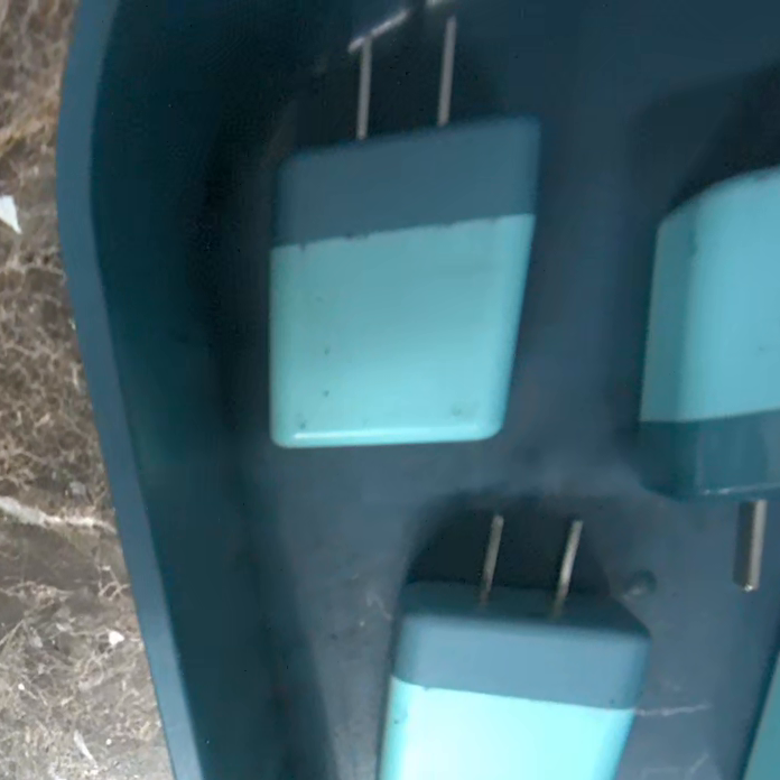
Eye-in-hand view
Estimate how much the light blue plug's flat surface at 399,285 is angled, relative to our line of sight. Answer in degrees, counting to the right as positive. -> 2
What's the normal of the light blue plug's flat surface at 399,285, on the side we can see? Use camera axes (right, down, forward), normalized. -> [0.03, 0.05, -1.00]
